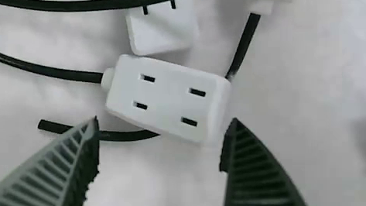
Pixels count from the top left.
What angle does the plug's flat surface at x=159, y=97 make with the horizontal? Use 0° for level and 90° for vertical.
27°
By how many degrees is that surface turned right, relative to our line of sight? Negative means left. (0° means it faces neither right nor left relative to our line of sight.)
-19
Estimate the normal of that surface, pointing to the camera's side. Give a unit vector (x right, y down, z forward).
(-0.26, 0.01, -0.97)
